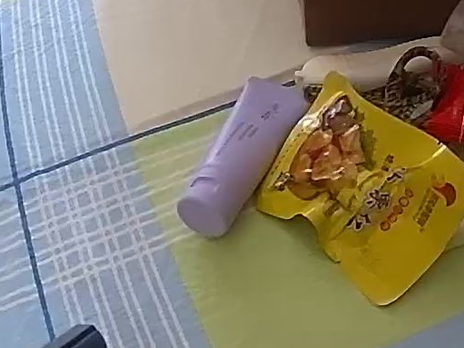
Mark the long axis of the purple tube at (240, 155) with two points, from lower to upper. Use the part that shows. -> (194, 231) and (287, 80)
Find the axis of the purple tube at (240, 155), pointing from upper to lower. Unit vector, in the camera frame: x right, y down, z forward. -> (-0.40, 0.66, -0.63)
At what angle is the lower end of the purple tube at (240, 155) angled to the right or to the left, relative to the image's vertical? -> left by 32°
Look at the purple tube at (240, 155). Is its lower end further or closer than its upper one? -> closer
